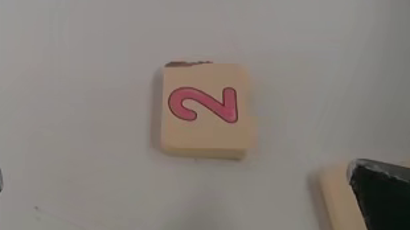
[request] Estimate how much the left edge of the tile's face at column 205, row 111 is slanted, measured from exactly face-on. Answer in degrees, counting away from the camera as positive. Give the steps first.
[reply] Normal (right, down, forward): x=0.08, y=-0.64, z=-0.76
Result: -6
